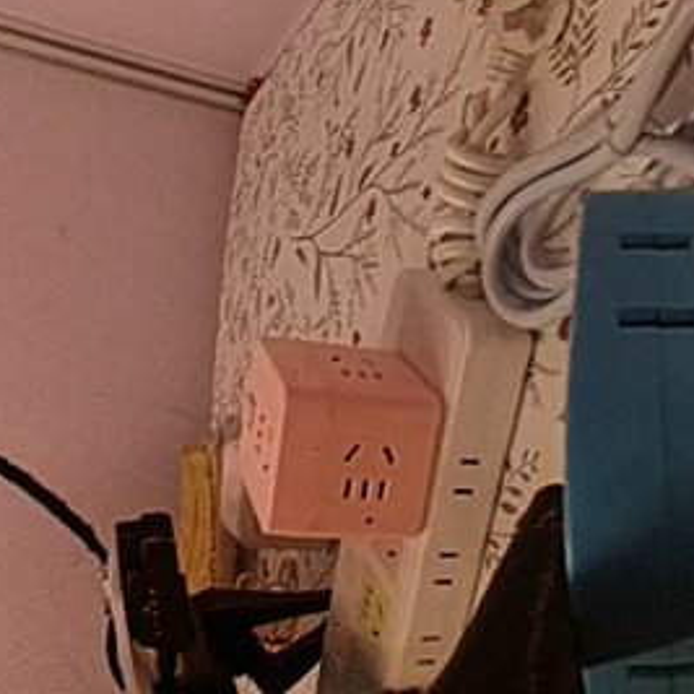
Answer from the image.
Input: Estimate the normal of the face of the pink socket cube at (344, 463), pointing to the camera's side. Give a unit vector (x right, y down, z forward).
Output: [0.28, 0.31, -0.91]
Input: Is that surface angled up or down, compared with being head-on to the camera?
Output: down
